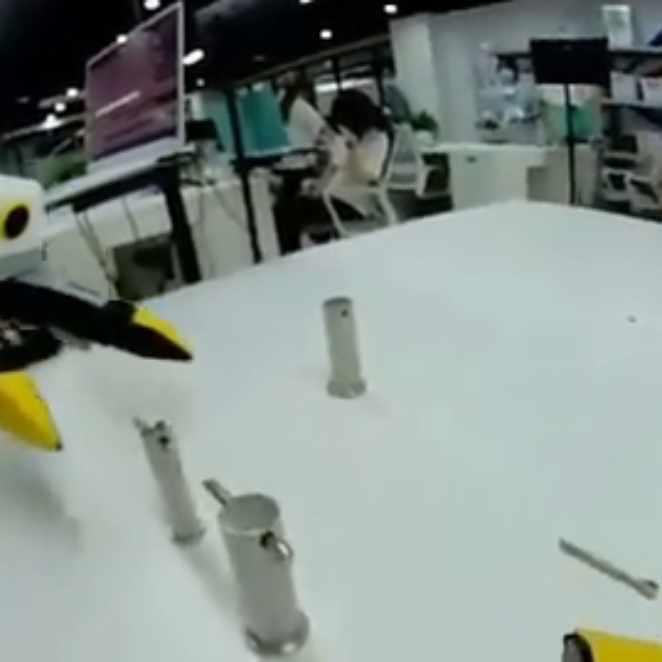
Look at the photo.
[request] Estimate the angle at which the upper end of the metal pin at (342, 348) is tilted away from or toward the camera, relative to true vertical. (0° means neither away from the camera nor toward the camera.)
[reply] 0°
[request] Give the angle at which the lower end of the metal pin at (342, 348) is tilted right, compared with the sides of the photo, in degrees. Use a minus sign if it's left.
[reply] 7
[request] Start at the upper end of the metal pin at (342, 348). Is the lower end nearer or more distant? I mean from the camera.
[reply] More distant
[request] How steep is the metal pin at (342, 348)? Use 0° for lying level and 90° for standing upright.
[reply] 89°
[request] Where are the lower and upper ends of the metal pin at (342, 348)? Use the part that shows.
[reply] (348, 397) and (336, 298)
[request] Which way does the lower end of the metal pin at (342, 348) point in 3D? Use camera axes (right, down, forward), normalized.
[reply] x=0.11, y=0.92, z=0.37
